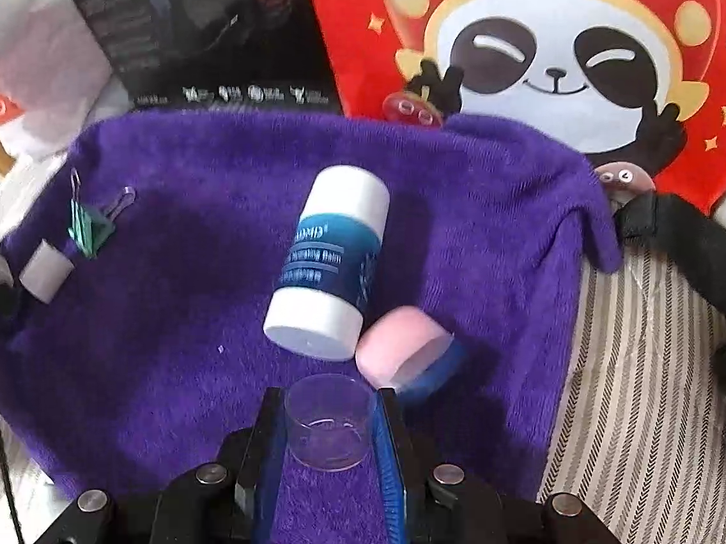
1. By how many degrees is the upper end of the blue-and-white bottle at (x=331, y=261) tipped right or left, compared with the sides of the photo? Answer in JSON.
{"direction": "right", "degrees": 17}
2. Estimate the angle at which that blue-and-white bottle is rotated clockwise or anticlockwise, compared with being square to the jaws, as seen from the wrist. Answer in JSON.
{"direction": "clockwise", "degrees": 19}
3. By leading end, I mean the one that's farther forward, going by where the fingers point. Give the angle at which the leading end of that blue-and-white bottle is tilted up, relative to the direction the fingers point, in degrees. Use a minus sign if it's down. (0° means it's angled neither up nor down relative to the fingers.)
52
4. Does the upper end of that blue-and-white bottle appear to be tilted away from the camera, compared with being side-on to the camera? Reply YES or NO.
YES
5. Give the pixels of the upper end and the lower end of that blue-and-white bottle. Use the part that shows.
(x=360, y=168) and (x=302, y=356)
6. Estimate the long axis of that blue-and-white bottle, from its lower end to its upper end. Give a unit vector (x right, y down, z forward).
[0.23, -0.86, 0.45]
